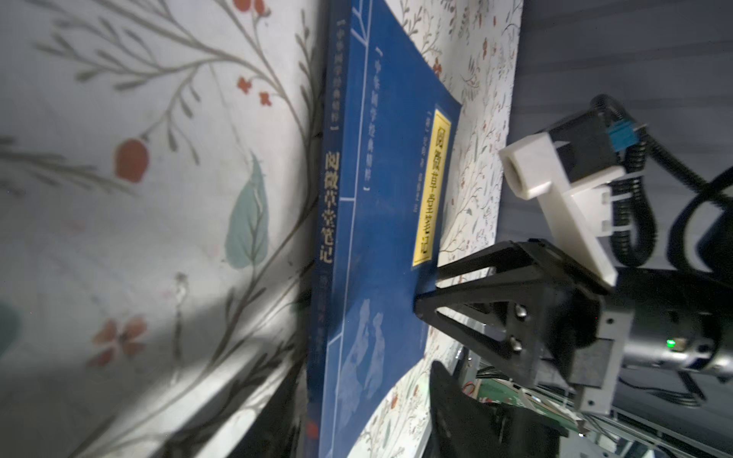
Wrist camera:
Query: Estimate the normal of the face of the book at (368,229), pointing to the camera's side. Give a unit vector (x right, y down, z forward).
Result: x=0.84, y=0.17, z=-0.51
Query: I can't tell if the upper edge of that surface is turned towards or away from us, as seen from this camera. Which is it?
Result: towards
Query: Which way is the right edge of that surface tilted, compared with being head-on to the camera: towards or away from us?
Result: away
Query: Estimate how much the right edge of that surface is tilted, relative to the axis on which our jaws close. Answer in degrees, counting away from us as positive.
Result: 57
